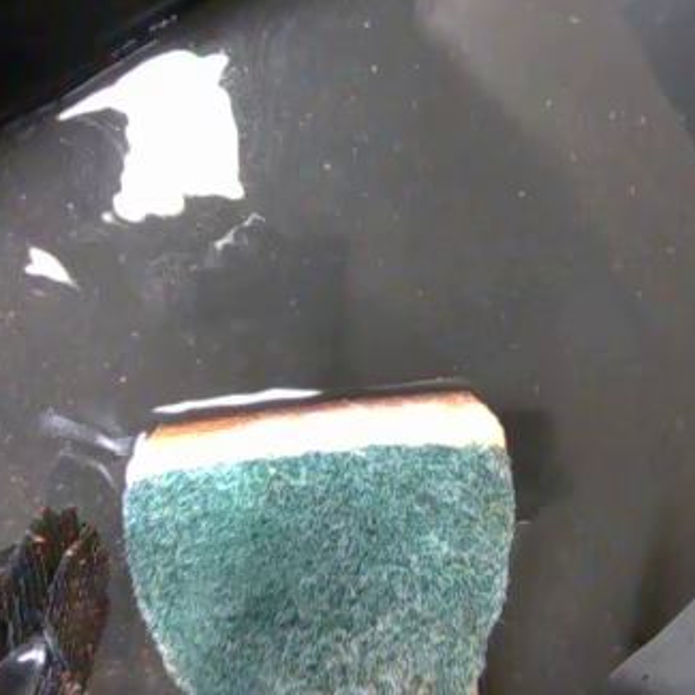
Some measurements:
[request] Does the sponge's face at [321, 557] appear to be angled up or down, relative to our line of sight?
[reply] Down
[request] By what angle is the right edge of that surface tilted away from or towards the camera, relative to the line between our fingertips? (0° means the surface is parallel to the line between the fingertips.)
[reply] Away by 9°
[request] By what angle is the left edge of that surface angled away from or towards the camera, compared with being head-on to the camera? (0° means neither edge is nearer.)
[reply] 0°
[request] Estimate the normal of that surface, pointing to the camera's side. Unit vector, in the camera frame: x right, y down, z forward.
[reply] (0.03, 0.10, -0.99)
